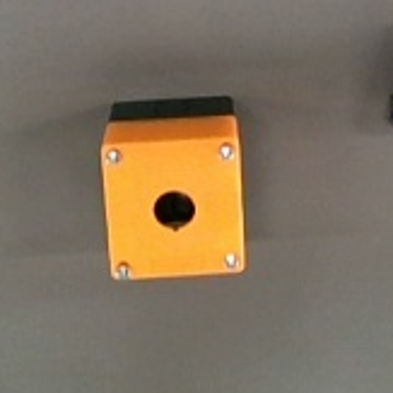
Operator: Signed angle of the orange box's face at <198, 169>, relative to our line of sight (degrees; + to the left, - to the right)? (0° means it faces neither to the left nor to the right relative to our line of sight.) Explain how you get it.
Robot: Normal (right, down, forward): [0.01, 0.45, -0.90]
Result: -1
